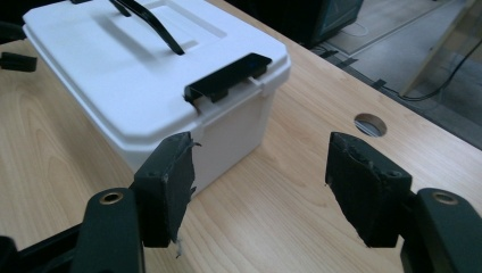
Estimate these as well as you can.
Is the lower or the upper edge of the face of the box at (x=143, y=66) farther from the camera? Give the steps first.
Normal (right, down, forward): (0.06, -0.63, -0.77)
Result: Upper
